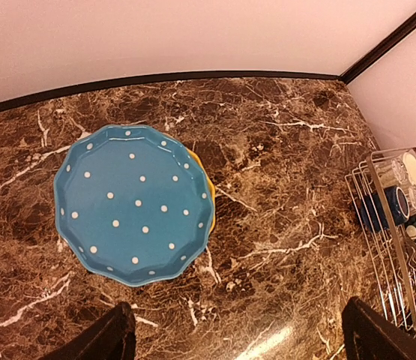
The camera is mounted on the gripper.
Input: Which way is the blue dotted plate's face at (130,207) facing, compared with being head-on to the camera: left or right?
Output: Right
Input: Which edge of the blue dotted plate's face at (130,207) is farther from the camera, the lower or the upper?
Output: Upper
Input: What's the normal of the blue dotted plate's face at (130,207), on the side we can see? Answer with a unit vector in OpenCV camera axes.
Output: (0.46, -0.36, -0.81)
